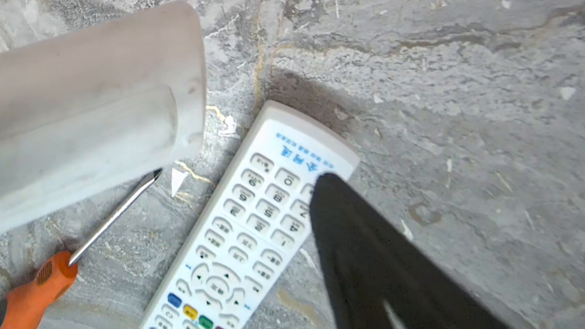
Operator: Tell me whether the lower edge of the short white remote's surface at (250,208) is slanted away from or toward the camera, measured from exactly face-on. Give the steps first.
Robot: Normal (right, down, forward): x=0.02, y=0.55, z=-0.84
Result: away
